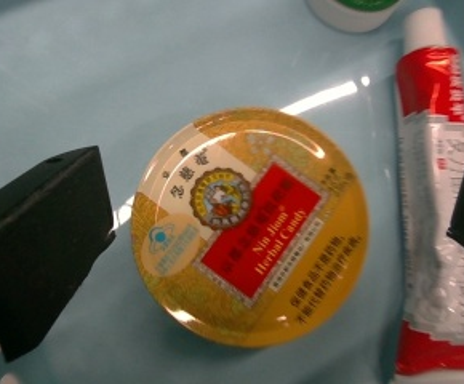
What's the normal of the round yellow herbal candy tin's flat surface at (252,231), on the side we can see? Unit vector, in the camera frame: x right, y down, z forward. x=0.02, y=-0.14, z=-0.99
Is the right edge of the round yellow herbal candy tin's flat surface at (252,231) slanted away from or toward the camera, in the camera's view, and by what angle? 5 deg away
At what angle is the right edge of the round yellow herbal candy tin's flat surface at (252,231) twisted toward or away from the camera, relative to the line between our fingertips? 6 deg away
